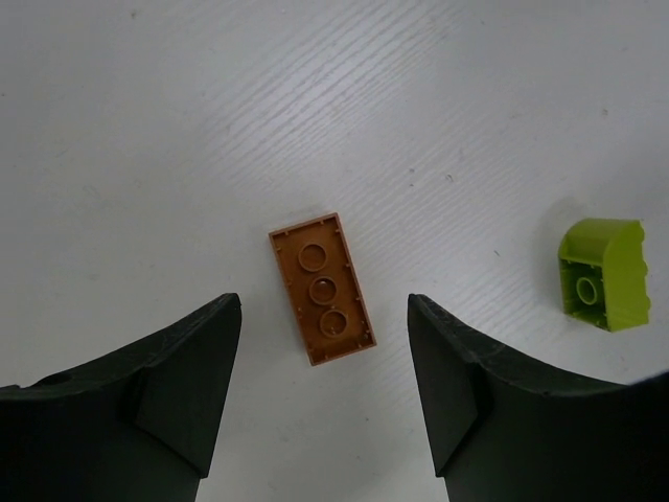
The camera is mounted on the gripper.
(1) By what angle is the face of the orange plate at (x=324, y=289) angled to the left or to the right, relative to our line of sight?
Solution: 0°
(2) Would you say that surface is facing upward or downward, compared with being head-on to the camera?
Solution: downward
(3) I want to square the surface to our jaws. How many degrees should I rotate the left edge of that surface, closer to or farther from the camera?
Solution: turn it farther from the camera by 2°
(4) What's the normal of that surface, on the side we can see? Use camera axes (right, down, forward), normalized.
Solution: (0.03, 0.16, -0.99)
